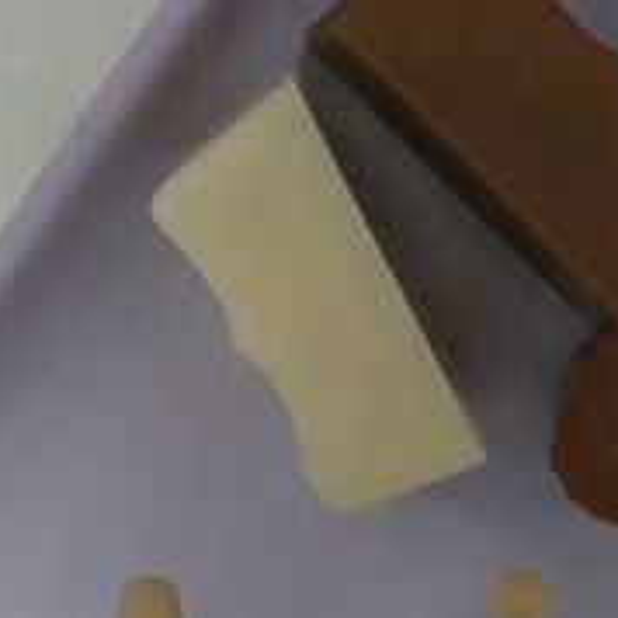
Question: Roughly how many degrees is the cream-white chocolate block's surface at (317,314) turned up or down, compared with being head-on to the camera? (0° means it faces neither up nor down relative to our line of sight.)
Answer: 14° down

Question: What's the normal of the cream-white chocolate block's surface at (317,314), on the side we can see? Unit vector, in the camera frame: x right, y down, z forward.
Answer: x=0.00, y=0.24, z=-0.97

